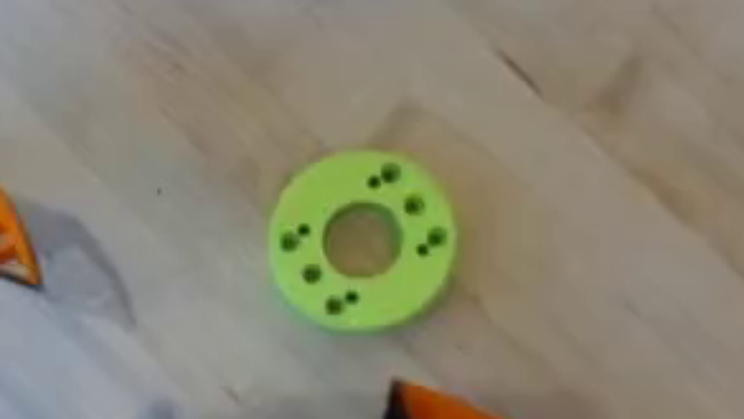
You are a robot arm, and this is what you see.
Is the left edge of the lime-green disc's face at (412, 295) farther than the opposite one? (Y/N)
N
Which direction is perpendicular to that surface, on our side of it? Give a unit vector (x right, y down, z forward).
(0.11, -0.17, -0.98)
